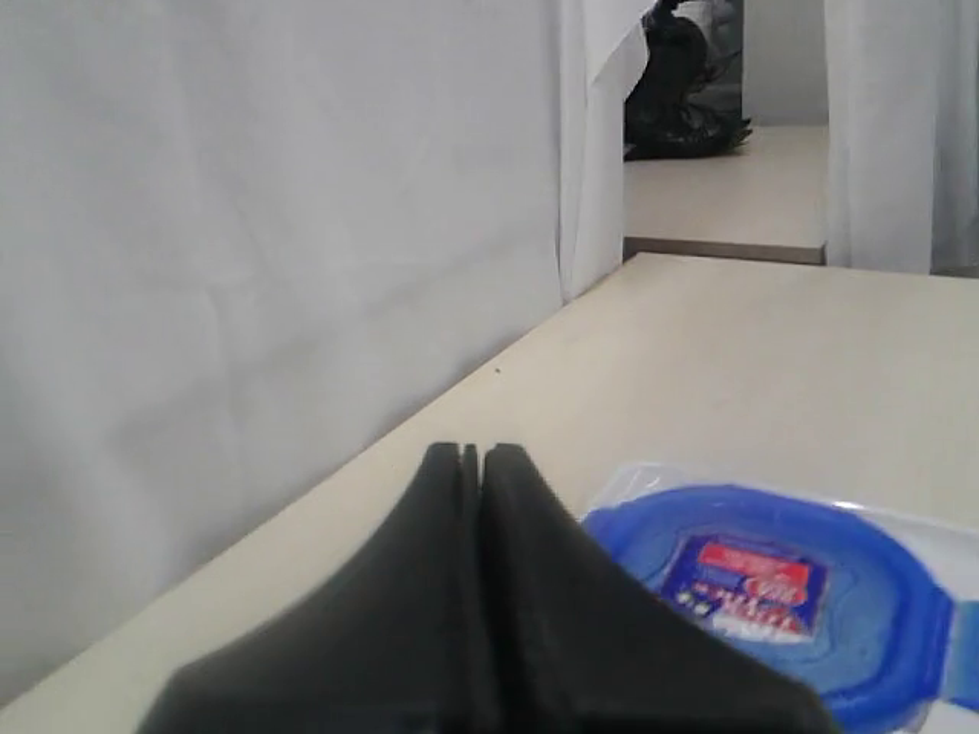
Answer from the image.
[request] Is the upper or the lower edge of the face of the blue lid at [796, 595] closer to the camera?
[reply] lower
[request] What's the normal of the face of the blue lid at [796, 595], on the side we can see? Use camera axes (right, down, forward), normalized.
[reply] x=-0.07, y=-0.92, z=-0.39
